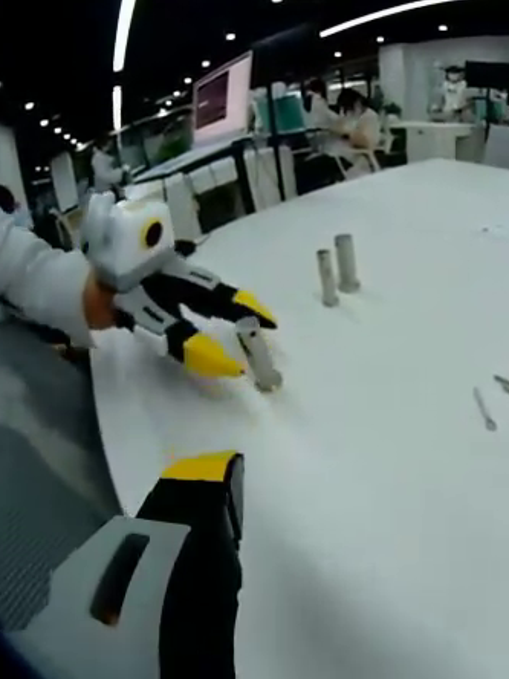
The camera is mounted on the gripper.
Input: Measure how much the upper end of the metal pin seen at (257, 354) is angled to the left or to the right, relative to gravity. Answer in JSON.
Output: {"direction": "right", "degrees": 1}
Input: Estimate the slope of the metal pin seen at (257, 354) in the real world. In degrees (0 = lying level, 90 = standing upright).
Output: 88°
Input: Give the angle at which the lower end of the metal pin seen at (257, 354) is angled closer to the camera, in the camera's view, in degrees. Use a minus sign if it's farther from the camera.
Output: -38
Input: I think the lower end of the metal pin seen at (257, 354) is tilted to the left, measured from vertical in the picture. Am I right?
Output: No
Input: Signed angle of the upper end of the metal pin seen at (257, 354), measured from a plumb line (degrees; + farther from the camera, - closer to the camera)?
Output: 1
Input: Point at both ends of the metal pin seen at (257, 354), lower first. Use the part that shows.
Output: (272, 390) and (244, 317)
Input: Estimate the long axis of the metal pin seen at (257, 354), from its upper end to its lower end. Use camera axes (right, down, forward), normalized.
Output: x=0.28, y=0.77, z=0.57
